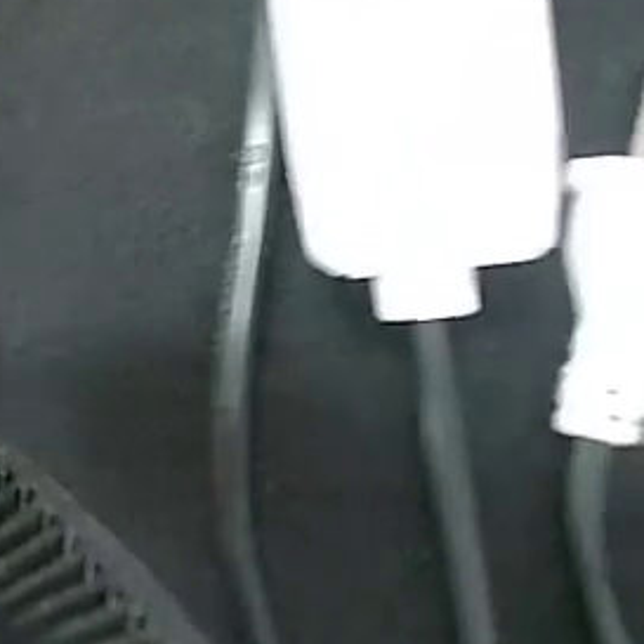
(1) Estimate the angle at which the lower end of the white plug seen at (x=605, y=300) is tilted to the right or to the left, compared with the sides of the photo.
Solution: 0°
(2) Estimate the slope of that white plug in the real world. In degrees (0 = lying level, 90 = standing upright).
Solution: 7°
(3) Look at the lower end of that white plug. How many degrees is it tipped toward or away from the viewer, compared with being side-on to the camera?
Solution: away by 5°
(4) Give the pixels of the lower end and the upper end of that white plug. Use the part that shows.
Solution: (x=606, y=444) and (x=604, y=158)
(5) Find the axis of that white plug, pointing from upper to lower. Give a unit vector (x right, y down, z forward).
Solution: [0.01, 0.99, 0.10]
